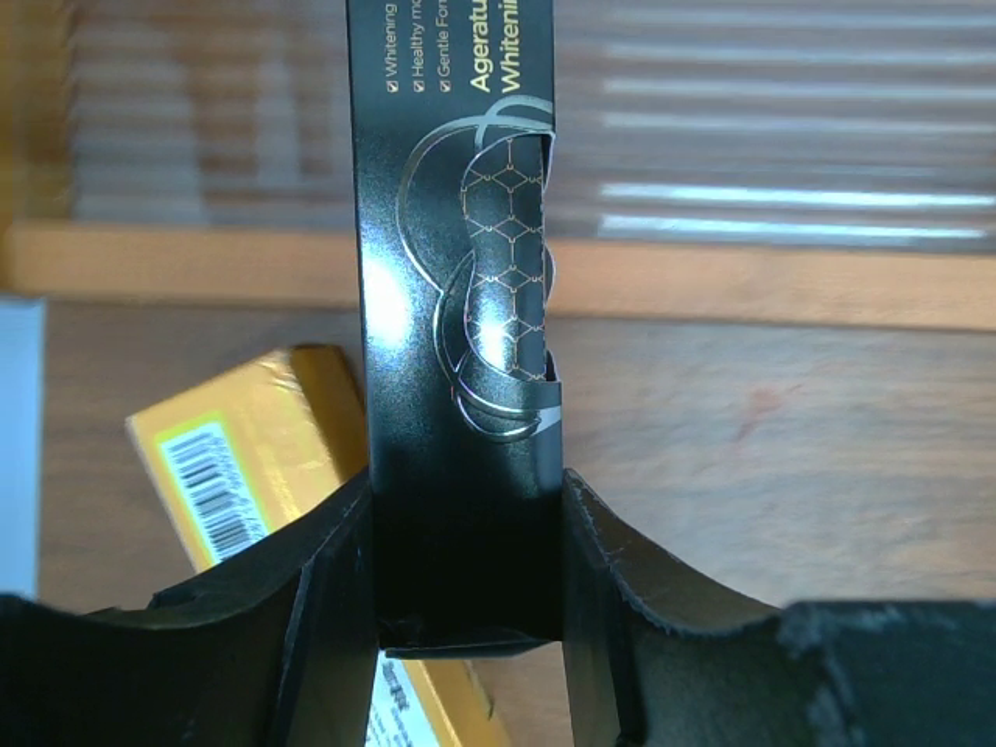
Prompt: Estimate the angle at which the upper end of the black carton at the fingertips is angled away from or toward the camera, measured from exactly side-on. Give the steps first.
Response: Ends: upper (x=446, y=0); lower (x=471, y=651)
Axis, lower to upper (right, down, forward): [-0.03, -1.00, -0.06]
Result: 0°

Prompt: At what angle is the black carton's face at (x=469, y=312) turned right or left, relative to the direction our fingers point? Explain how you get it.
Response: Normal (right, down, forward): [0.04, 0.06, -1.00]
Fingers: [0.00, -0.74, 0.67]
Result: 3° right

